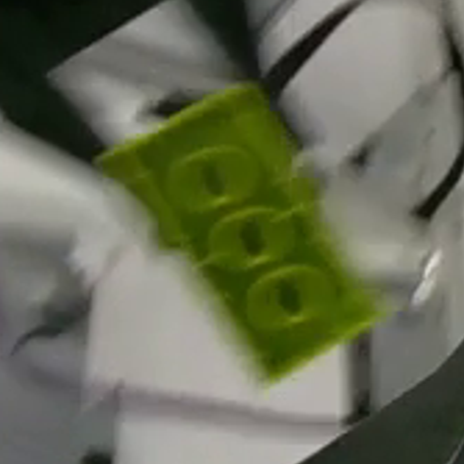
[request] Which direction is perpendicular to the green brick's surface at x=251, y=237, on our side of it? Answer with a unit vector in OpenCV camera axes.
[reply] x=-0.09, y=0.08, z=-0.99
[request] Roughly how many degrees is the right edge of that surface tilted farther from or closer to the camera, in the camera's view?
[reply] closer by 4 degrees
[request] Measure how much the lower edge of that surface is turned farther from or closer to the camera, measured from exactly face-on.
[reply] farther by 5 degrees
